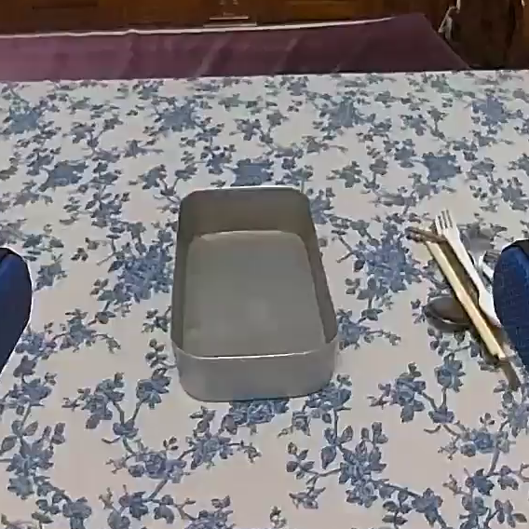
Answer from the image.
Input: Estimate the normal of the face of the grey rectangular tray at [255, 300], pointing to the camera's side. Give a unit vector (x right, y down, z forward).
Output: [-0.01, -0.73, -0.68]
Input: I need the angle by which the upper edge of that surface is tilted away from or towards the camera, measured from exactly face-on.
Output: Away by 44°
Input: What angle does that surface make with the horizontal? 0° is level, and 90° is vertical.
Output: 1°
